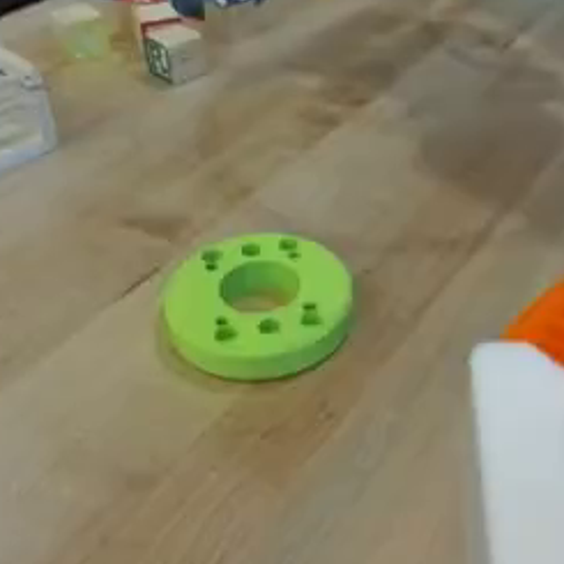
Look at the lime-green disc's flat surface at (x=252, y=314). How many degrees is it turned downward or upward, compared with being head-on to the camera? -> Upward by 46 degrees.
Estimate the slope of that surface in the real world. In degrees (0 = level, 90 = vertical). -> 1 degree.
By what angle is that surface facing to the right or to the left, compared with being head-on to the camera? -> To the left by 7 degrees.
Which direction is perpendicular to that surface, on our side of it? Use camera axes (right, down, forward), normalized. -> (-0.06, -0.75, -0.66)
